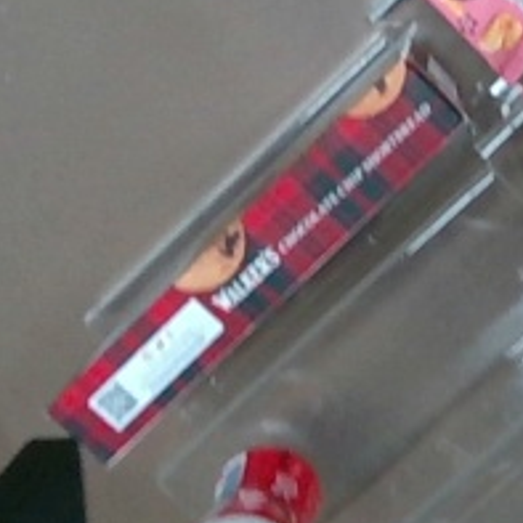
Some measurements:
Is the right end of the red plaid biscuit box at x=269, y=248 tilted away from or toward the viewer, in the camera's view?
Toward.
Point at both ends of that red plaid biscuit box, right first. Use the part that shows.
x=447, y=78 and x=73, y=437
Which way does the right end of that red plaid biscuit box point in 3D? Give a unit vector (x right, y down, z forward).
x=0.67, y=-0.65, z=-0.35
